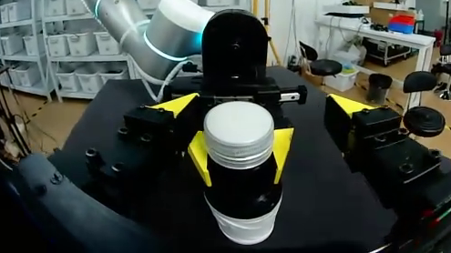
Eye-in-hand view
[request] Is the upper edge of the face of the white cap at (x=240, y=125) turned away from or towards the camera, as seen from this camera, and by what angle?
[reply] Away by 41°.
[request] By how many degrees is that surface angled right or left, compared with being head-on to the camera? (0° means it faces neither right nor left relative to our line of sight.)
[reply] Left by 6°.
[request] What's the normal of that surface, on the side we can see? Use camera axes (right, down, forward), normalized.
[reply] (-0.12, -0.65, -0.75)
